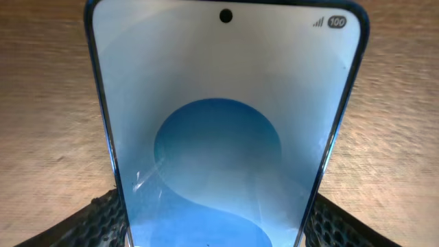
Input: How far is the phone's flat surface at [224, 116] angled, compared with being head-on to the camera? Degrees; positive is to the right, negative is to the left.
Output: 0
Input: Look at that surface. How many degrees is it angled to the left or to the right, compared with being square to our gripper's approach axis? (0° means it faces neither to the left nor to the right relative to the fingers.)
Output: To the left by 1 deg.
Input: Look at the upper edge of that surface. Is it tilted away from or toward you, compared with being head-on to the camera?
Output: Toward me.
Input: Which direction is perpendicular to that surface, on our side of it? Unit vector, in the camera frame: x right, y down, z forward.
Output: [-0.02, 0.41, -0.91]
